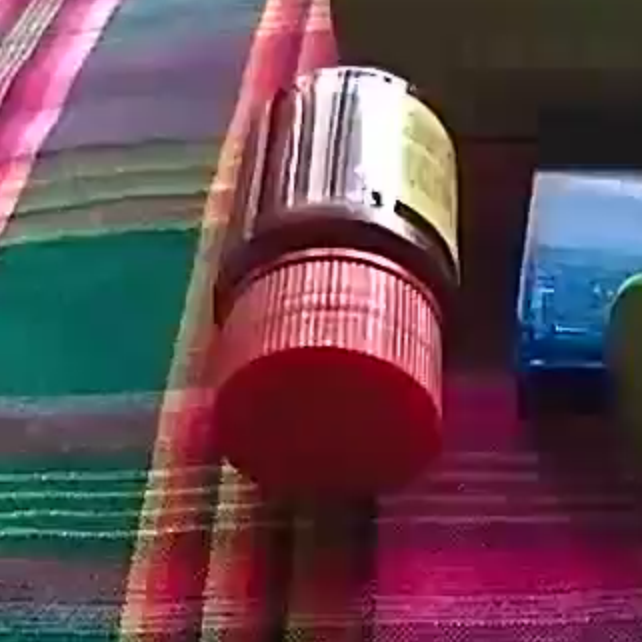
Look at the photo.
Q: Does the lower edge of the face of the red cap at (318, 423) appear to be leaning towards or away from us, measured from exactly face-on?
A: Away
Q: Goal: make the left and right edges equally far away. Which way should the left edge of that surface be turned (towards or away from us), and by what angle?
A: Turn it towards us by 7°
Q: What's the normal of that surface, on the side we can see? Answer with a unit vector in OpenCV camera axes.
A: (-0.09, 0.64, -0.76)
